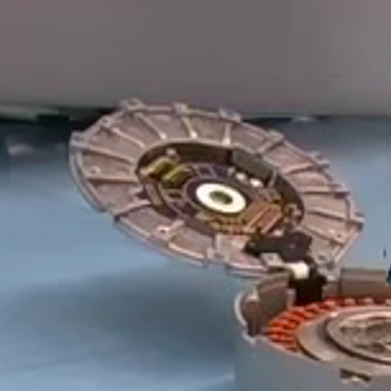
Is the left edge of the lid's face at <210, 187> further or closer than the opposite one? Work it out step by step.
Normal (right, down, forward): x=0.24, y=-0.75, z=-0.61
Result: closer
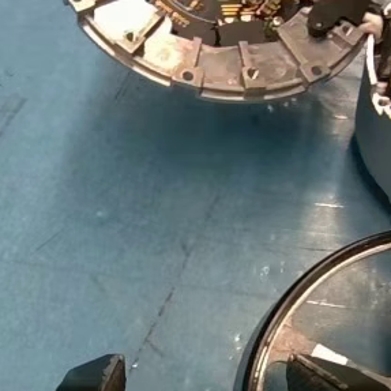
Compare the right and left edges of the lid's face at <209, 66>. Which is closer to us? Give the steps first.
Normal (right, down, forward): x=0.20, y=-0.48, z=-0.85
Result: the left edge
